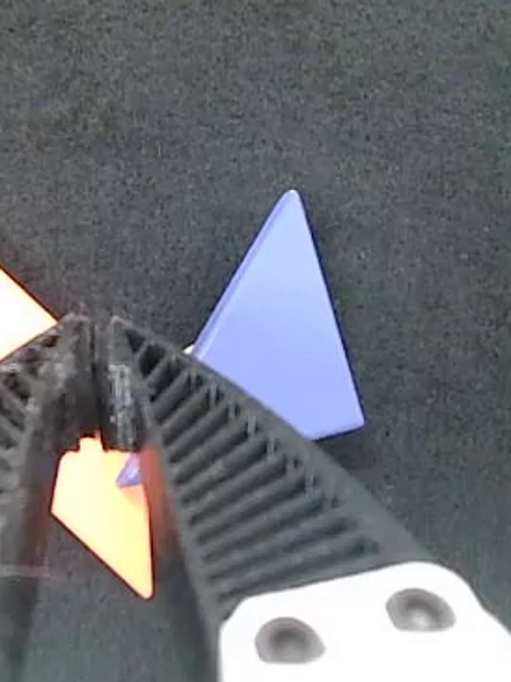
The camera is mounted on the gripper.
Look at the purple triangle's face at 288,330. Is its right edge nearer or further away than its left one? further away
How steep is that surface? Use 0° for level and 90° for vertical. 1 deg
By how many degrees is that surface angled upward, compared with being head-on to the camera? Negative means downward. 8
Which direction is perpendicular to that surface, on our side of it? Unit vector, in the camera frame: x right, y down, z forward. x=0.26, y=-0.12, z=-0.96
